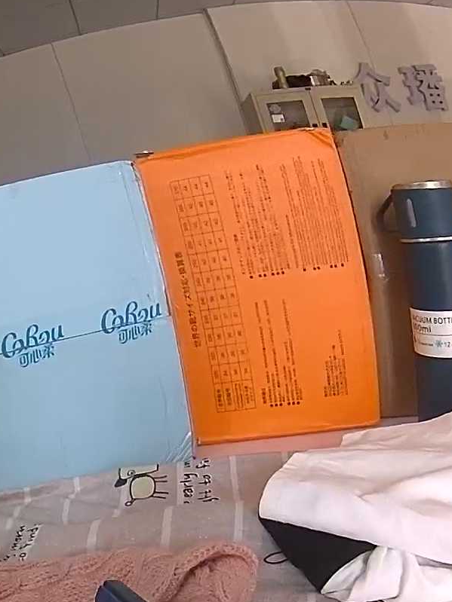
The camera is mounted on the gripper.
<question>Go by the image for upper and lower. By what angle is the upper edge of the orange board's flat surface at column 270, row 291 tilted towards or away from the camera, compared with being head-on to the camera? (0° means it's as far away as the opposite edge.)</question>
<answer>4° towards the camera</answer>
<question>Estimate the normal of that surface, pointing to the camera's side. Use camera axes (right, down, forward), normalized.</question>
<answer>(-0.01, 0.09, -1.00)</answer>
